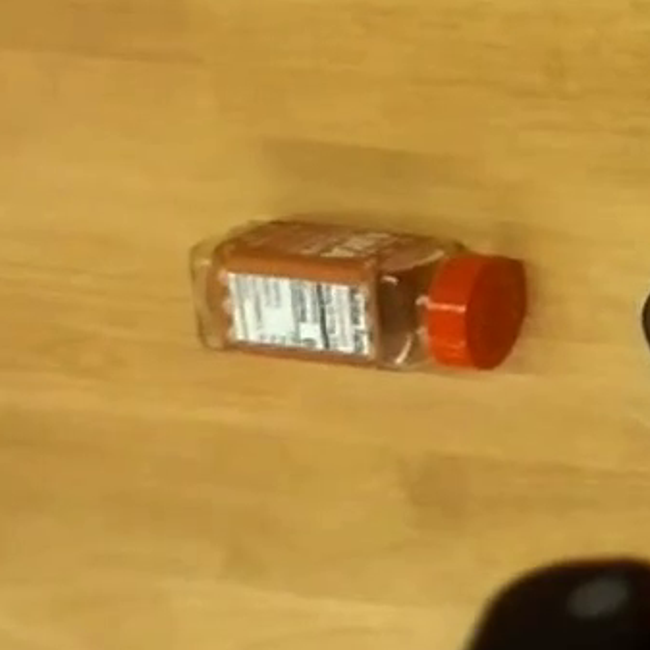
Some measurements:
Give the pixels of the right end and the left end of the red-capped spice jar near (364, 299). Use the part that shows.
(524, 316) and (187, 281)
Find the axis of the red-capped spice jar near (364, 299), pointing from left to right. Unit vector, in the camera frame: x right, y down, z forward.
(0.88, 0.12, -0.45)
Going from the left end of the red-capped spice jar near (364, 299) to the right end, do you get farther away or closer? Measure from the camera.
Closer.
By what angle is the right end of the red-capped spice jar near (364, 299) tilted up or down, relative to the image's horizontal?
6° down.
